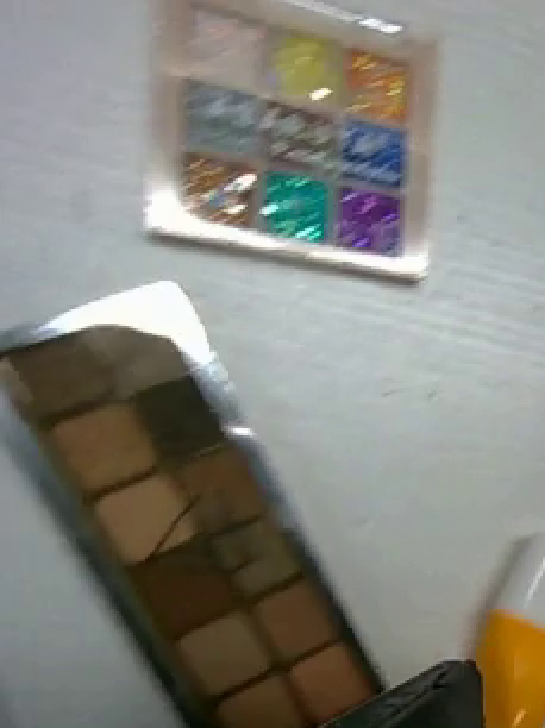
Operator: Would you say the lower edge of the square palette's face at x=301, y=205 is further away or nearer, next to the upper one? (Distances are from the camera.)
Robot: nearer
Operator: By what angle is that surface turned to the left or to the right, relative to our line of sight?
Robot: 4° right
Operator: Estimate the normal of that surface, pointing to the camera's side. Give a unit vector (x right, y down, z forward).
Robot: [0.03, -0.11, -0.99]
